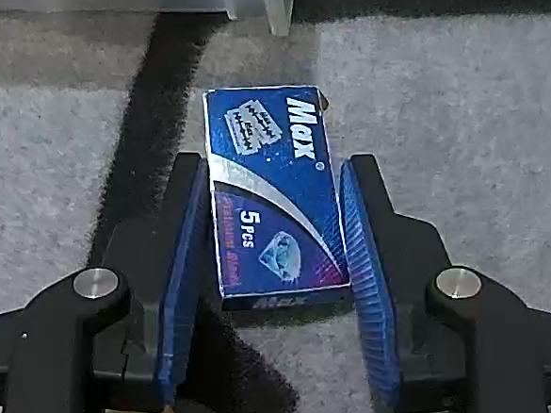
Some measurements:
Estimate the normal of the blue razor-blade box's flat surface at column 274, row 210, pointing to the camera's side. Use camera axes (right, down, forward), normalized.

[0.11, -0.31, -0.94]

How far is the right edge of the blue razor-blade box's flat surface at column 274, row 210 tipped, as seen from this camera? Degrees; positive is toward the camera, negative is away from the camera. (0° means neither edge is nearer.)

-7

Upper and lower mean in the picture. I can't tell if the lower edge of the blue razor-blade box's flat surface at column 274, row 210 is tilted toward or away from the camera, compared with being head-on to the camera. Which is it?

toward

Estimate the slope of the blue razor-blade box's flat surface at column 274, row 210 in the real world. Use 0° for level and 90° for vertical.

13 deg

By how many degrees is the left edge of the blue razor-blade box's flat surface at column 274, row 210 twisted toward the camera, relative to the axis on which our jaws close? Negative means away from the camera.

5

